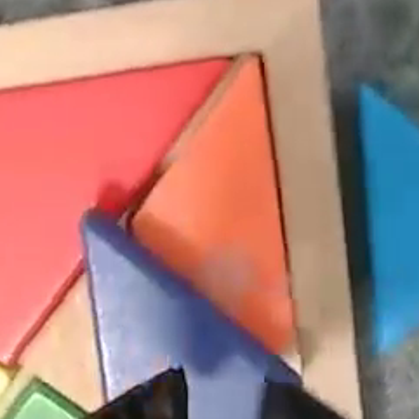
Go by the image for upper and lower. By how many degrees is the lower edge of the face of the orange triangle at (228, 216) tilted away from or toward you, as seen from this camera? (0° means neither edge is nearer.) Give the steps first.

Normal (right, down, forward): [-0.13, 0.23, -0.96]
Result: 14 deg away from me.

